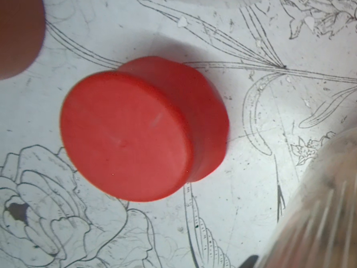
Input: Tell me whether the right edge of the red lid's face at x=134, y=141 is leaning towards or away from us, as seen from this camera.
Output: Towards us
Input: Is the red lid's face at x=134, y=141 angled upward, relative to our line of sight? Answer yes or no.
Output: No
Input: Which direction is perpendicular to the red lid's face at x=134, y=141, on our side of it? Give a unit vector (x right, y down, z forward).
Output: x=-0.55, y=0.32, z=-0.77
